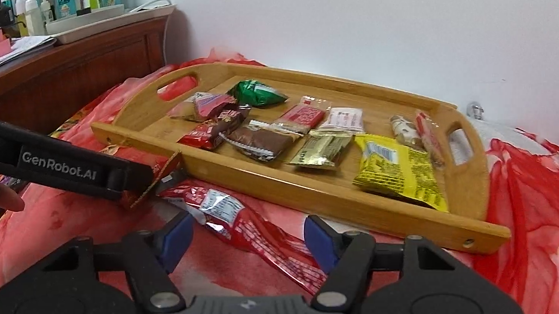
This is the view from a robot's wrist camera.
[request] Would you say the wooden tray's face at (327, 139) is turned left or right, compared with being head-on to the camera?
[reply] Right
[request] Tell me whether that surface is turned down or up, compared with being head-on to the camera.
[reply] Up
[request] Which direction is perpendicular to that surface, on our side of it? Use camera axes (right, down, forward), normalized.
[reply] [0.08, -0.87, -0.48]
